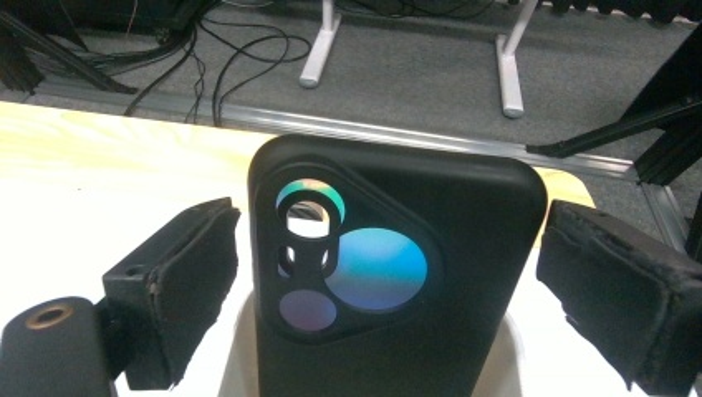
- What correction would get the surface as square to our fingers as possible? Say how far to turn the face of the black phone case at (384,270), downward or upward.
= turn it 7 degrees up
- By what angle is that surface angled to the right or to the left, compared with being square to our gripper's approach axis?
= 1 degree left
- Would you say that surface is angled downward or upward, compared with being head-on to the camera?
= down
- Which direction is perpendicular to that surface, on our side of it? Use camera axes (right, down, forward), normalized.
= x=-0.02, y=0.42, z=-0.91
